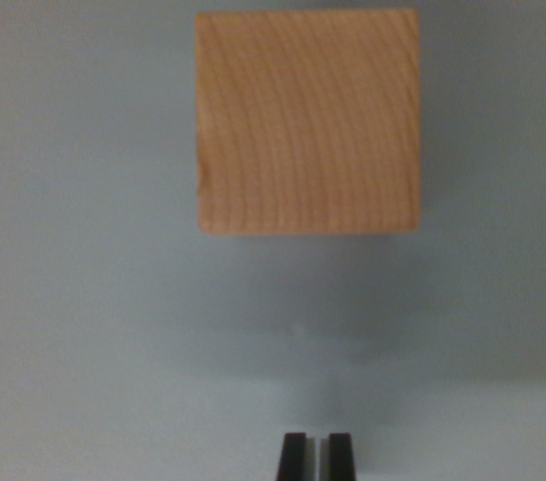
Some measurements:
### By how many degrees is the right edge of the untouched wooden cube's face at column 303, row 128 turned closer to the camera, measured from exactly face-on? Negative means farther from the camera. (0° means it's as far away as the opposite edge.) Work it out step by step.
Normal (right, down, forward): [-0.08, 0.01, -1.00]
Result: 2

